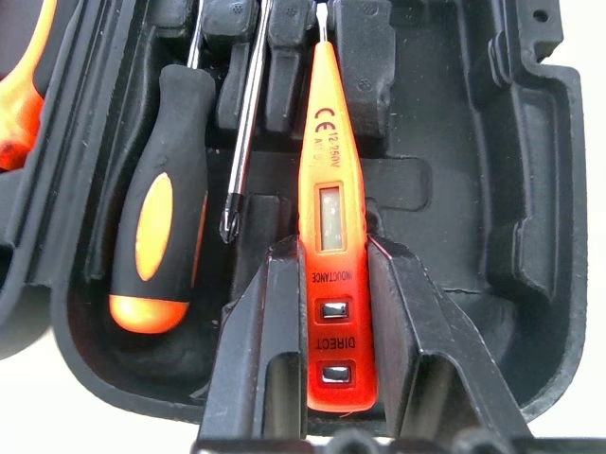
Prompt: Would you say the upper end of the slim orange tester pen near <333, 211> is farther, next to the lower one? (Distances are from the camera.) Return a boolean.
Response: true

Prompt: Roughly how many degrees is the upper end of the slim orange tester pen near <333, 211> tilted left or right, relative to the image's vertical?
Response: 3° left

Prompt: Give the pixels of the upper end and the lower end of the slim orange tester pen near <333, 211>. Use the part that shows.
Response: <323, 3> and <342, 411>

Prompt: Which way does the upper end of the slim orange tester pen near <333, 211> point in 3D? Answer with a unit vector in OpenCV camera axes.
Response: [-0.02, -0.96, 0.27]

